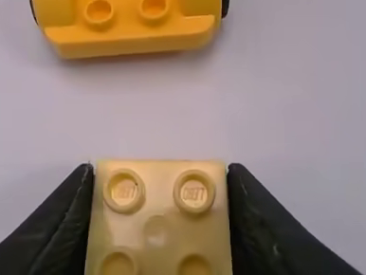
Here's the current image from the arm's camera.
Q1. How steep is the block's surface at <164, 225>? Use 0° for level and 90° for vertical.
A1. 6 deg.

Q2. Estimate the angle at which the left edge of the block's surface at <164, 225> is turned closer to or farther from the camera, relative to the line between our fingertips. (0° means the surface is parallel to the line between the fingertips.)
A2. 2 deg farther.

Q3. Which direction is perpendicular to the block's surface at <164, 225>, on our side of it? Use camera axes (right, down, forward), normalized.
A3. (0.03, -0.17, -0.98)

